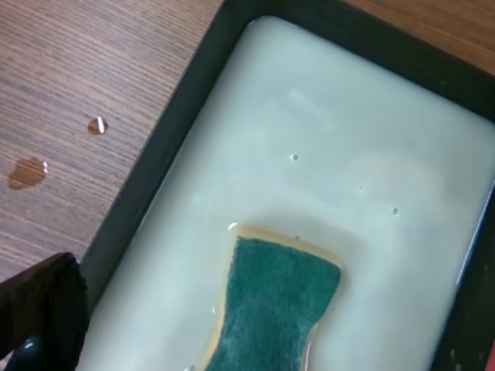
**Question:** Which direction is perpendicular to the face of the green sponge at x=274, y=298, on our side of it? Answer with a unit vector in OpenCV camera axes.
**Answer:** x=-0.05, y=-0.05, z=-1.00

